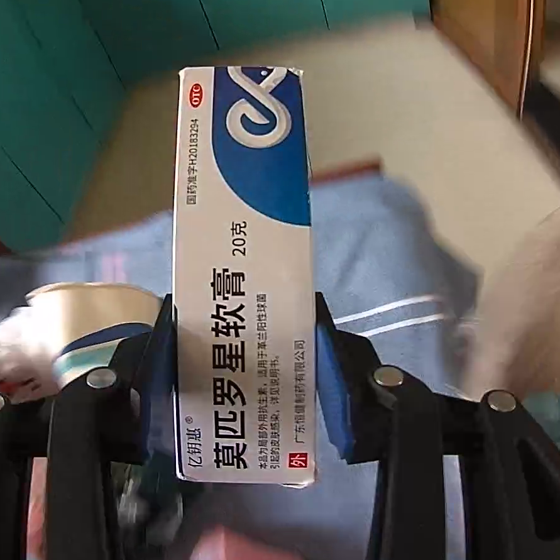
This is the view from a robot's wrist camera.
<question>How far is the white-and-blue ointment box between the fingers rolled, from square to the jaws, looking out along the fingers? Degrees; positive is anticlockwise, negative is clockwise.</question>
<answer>0</answer>
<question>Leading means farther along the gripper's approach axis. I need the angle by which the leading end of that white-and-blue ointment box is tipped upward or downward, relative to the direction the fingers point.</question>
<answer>61 deg upward.</answer>
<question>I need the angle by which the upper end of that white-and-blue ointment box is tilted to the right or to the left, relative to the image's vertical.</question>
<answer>0 deg.</answer>
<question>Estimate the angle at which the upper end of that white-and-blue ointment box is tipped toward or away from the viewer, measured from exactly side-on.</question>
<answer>5 deg away from the viewer.</answer>
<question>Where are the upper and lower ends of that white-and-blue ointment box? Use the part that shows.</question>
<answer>x=244, y=64 and x=245, y=491</answer>
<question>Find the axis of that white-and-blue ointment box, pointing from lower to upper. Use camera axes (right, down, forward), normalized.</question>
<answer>[-0.02, -1.00, 0.06]</answer>
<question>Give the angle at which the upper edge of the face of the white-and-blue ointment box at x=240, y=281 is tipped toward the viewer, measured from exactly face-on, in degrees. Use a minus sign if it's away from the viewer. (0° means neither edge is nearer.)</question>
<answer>-4</answer>
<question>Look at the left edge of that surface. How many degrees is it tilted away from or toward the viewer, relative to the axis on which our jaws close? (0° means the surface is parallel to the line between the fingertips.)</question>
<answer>1 deg away from the viewer.</answer>
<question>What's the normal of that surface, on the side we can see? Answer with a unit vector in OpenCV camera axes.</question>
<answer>[0.06, -0.07, -1.00]</answer>
